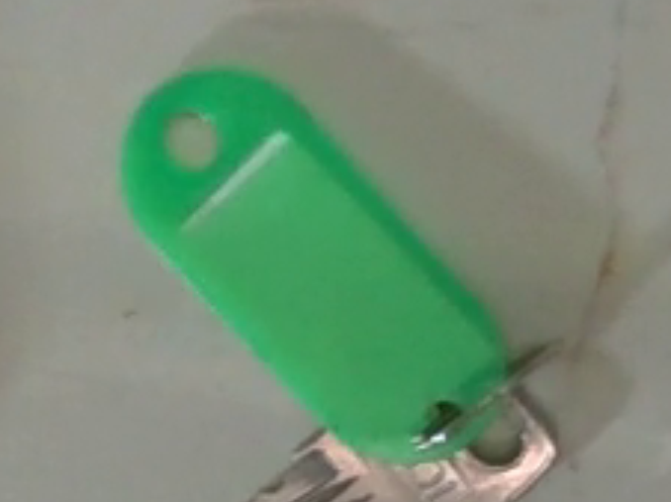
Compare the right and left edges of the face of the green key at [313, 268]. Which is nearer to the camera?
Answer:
the right edge
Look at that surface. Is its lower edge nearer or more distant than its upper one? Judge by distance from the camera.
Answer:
more distant
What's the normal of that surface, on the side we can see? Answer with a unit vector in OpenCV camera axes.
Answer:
x=-0.17, y=0.27, z=-0.95
